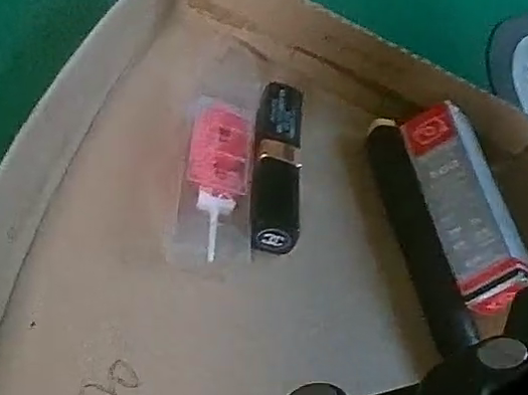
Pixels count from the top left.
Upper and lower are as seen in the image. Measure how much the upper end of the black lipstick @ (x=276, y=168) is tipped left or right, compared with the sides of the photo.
Right by 1°.
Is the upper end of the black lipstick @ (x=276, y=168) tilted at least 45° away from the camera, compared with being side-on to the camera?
No.
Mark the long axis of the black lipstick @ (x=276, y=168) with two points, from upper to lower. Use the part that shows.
(x=279, y=82) and (x=277, y=255)
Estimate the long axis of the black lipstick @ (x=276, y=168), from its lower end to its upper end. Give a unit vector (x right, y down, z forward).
x=0.03, y=-0.84, z=0.54
